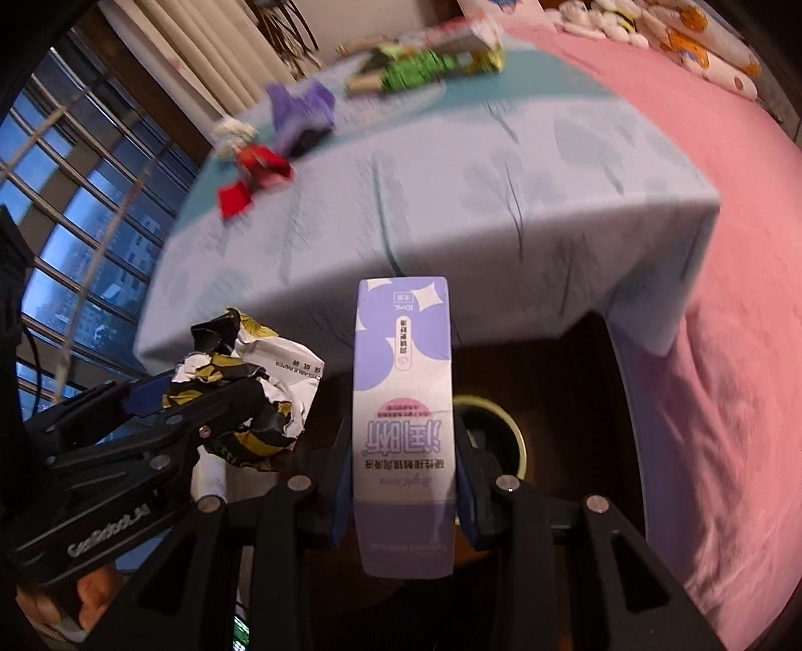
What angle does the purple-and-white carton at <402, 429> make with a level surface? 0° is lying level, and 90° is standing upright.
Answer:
2°
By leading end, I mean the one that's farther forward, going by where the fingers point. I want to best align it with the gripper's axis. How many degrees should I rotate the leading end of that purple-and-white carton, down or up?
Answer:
turn it 56° down
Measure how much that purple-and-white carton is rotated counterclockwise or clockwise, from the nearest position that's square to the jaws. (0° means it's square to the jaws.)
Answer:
1° clockwise
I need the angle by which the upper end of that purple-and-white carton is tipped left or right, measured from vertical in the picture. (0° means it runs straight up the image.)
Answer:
1° right
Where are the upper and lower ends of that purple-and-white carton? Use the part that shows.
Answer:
<404, 277> and <401, 579>
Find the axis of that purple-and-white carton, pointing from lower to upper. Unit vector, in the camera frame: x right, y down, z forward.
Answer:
(0.01, -0.92, 0.38)
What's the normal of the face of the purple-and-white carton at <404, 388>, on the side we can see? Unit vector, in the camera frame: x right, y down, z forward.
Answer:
(-0.12, -0.43, -0.90)
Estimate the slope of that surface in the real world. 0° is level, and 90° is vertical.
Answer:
10°
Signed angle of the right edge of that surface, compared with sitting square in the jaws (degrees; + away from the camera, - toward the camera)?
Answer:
-7
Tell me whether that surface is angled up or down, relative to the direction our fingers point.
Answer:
up
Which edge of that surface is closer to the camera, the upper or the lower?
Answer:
the lower edge
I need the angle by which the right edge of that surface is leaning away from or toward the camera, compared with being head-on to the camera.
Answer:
7° toward the camera
